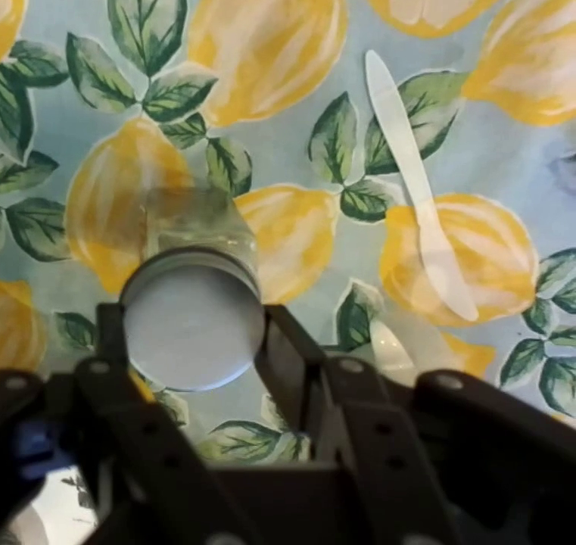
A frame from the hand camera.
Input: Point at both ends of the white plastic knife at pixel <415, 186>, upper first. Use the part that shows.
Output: <370, 50> and <461, 323>
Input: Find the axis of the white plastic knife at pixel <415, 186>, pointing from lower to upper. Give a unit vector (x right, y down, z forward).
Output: [-0.34, -0.83, -0.44]
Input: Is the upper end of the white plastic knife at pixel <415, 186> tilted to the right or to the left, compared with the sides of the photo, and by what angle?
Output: 18° left
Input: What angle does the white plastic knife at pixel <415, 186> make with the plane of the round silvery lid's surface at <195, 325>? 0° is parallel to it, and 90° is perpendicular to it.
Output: 12°
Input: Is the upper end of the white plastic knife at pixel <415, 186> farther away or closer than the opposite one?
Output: Closer
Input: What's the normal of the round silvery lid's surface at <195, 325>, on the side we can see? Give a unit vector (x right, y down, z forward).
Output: [0.22, 0.16, -0.96]
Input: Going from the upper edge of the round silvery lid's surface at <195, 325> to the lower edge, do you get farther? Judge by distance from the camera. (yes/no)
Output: Yes
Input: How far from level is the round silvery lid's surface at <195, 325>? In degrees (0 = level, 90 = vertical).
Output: 12°
